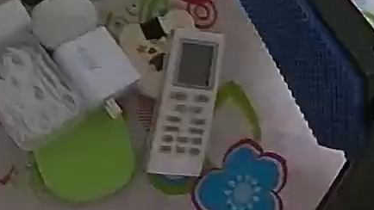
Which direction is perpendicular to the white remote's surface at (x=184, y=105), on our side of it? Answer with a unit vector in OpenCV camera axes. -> [0.35, -0.02, -0.94]
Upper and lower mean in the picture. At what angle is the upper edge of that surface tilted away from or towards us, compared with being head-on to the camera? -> 1 degree away from us
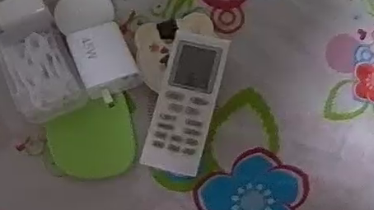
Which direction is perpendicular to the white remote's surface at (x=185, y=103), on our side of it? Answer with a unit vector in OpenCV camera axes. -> [-0.08, -0.01, -1.00]
